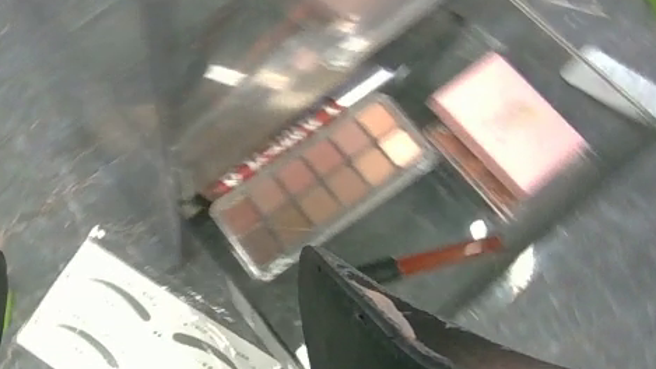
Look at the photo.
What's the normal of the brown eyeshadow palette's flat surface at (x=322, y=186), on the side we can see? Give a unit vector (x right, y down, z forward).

(0.26, -0.29, -0.92)

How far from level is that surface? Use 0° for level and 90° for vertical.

5 degrees

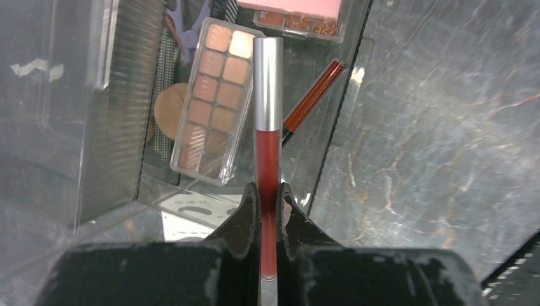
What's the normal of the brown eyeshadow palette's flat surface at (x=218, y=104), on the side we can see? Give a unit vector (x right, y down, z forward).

(-0.16, 0.16, -0.97)

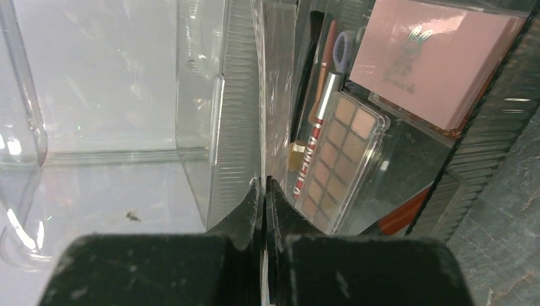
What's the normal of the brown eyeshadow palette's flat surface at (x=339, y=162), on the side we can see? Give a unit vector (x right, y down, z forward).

(-0.88, 0.11, -0.46)

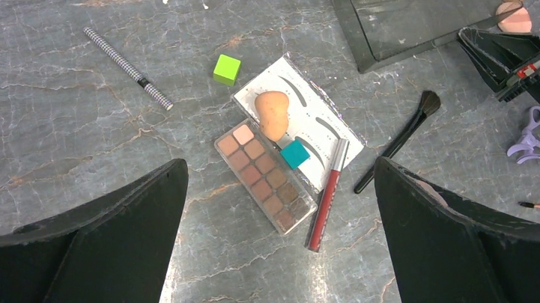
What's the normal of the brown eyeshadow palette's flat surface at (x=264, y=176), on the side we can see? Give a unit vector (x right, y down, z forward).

(0.16, -0.14, -0.98)

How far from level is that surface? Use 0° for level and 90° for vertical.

1 degree

